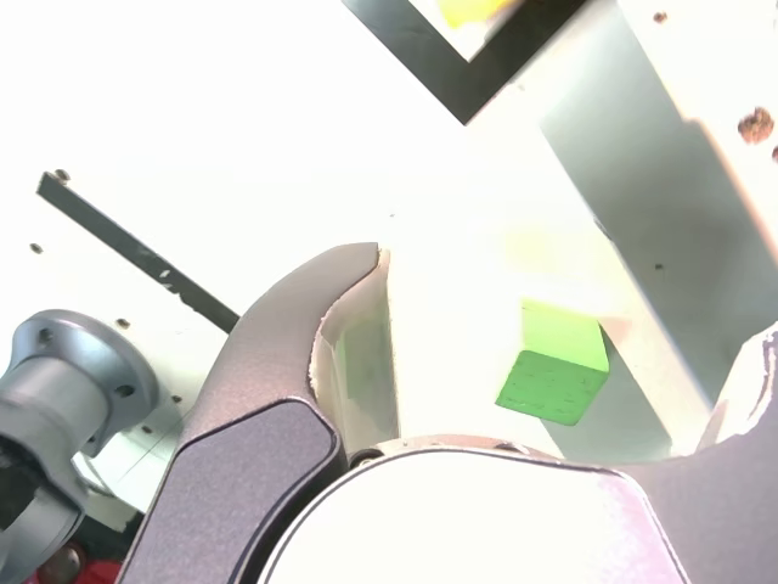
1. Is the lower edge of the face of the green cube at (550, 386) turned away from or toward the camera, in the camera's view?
away
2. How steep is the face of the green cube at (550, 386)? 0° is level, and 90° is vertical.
2°
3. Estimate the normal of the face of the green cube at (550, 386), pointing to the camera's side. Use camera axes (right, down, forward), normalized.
(-0.17, 0.57, -0.80)
